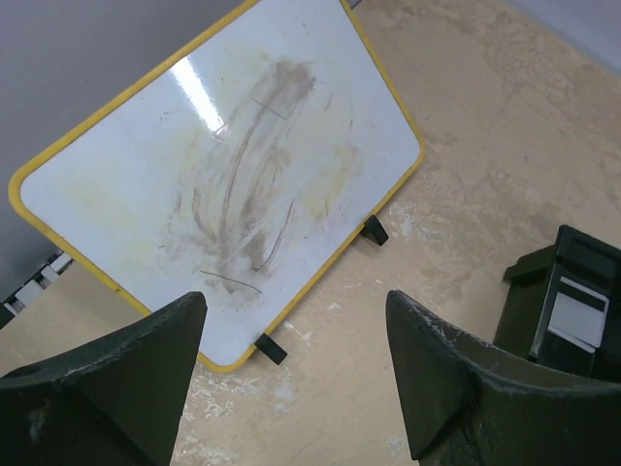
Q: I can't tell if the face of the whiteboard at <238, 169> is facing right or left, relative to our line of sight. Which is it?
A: right
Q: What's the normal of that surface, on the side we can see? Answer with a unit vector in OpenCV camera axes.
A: (0.50, 0.12, -0.86)
